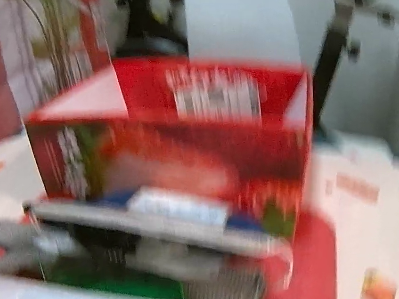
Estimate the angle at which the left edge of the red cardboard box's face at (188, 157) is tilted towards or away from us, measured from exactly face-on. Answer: 20° away
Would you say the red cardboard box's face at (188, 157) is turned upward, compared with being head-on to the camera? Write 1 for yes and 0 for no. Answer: 0
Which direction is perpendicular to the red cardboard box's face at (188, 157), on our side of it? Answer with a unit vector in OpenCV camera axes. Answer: (-0.28, 0.45, -0.85)
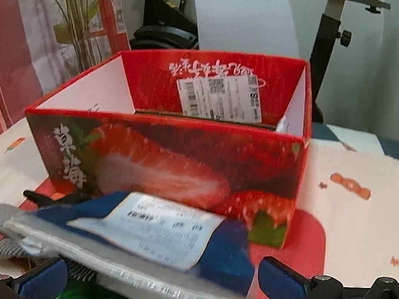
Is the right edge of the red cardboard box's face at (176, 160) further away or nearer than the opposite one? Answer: nearer
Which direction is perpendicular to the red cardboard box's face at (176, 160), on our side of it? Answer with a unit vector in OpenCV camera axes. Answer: (-0.34, 0.52, -0.78)
